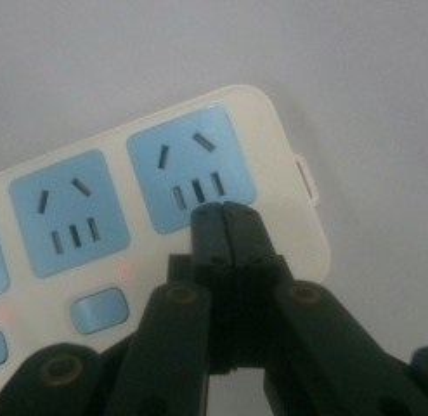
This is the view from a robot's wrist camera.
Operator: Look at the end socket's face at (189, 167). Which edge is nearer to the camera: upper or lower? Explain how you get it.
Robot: Normal (right, down, forward): [0.01, -0.10, -1.00]
Result: The lower edge
